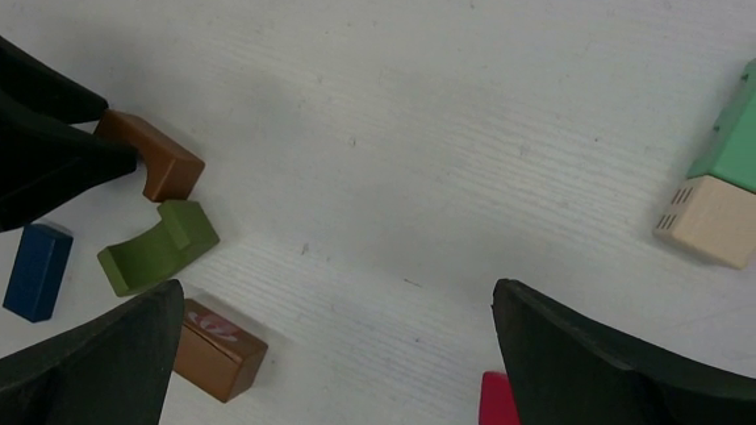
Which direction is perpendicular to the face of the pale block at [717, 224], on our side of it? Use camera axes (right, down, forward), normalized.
x=-0.25, y=-0.03, z=-0.97

